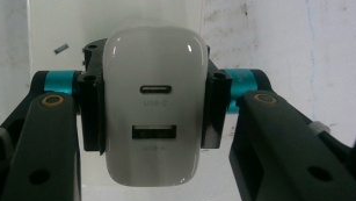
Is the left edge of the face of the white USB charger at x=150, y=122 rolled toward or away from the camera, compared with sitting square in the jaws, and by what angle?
3 deg away.

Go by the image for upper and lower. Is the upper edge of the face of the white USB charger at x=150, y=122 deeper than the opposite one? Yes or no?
No.

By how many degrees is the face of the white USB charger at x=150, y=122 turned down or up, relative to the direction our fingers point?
4 deg up.

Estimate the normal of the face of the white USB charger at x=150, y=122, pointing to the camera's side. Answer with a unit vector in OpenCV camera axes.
[0.16, 0.34, -0.93]

